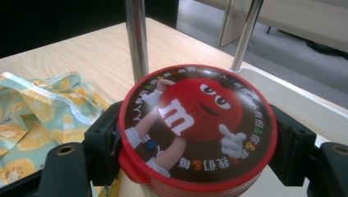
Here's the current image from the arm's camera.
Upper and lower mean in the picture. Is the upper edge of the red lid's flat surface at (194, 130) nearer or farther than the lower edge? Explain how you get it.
Normal (right, down, forward): (0.03, -0.66, -0.75)
Result: Farther
